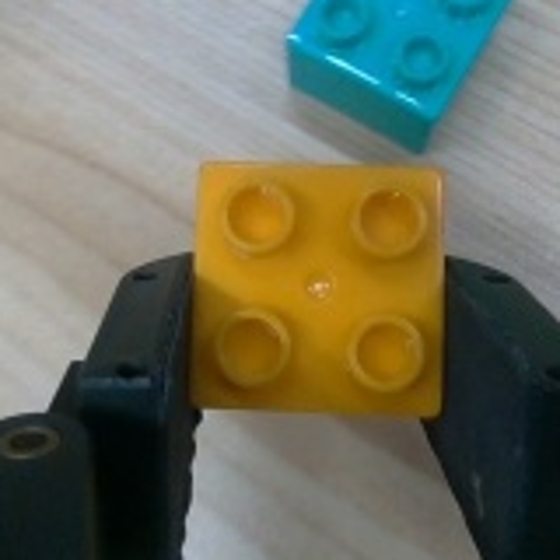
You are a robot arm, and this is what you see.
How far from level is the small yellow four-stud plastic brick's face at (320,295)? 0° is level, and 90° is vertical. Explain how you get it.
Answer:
Normal (right, down, forward): [0.00, -0.02, -1.00]
Up: [-0.04, -0.17, -0.98]
Result: 9°
